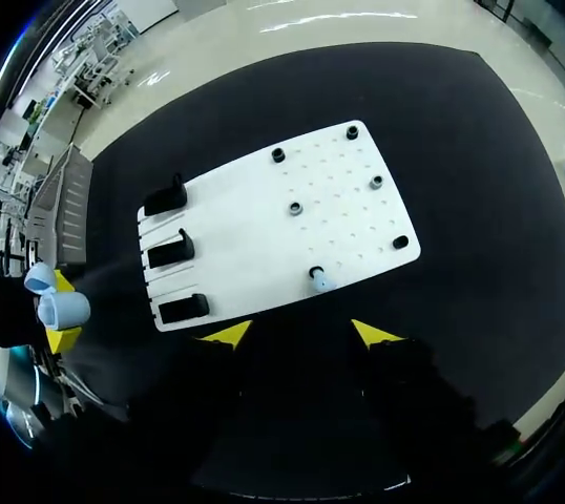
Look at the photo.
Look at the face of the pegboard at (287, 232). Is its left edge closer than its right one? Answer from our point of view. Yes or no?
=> No
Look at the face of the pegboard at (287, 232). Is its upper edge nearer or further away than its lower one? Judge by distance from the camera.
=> Further away
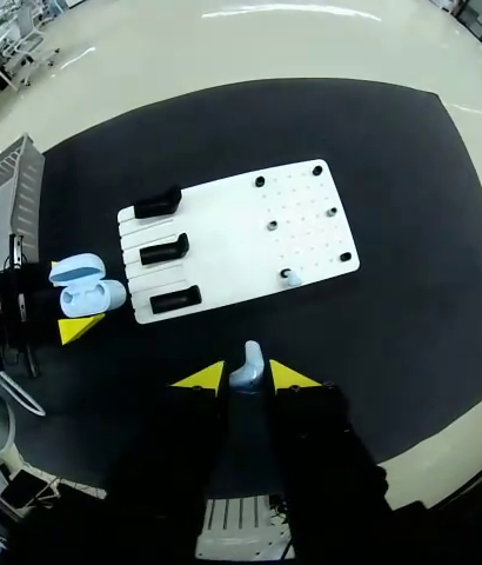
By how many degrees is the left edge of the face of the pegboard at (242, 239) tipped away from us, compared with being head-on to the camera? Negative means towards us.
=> 1
